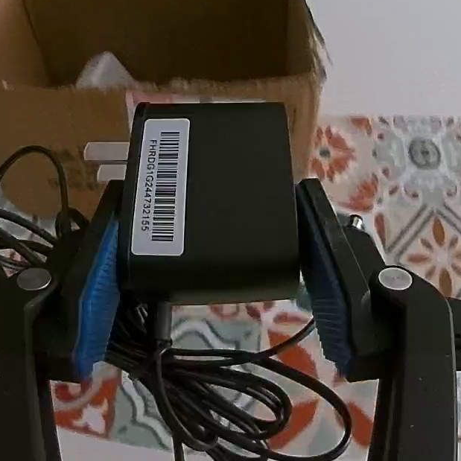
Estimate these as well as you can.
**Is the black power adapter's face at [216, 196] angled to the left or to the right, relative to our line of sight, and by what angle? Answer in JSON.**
{"direction": "left", "degrees": 2}

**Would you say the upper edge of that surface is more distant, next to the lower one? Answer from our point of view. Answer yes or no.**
Yes

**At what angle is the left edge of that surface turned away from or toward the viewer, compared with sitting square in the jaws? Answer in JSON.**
{"direction": "away", "degrees": 2}

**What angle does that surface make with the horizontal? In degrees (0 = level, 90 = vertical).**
4°

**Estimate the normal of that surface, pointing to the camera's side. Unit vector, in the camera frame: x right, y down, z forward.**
x=0.00, y=-0.37, z=-0.93

